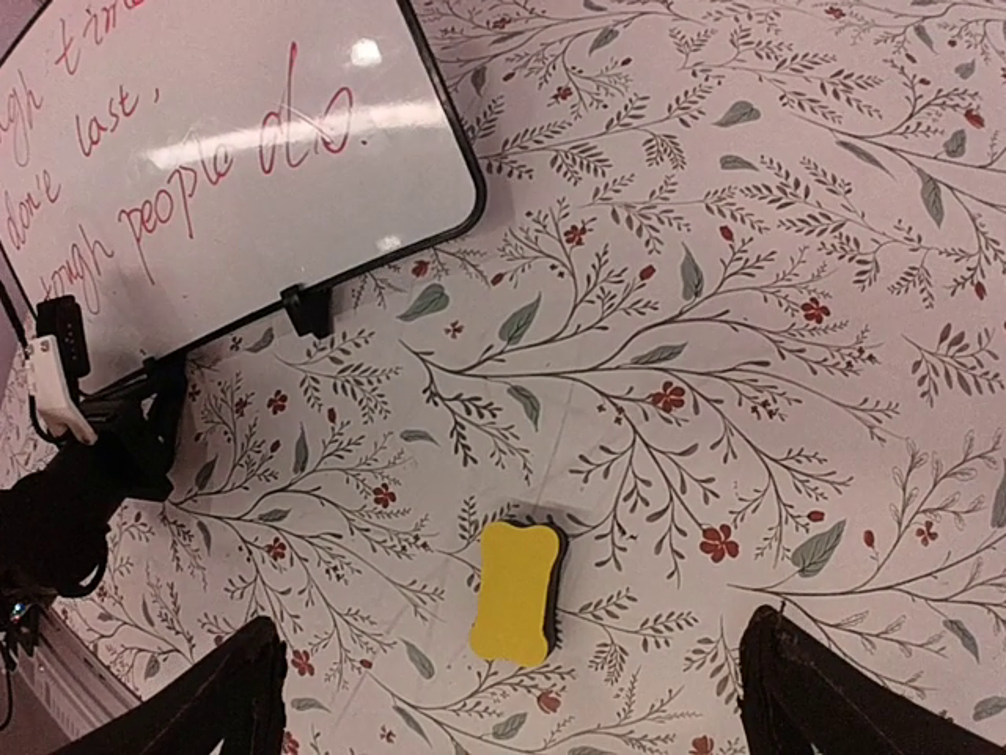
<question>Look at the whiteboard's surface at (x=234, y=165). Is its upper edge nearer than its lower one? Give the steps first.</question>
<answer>Normal (right, down, forward): x=-0.17, y=0.47, z=-0.86
Result: Yes</answer>
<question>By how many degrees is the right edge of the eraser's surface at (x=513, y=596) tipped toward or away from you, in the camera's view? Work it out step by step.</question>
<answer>Normal (right, down, forward): x=-0.32, y=-0.26, z=-0.91
Result: 18° toward me</answer>
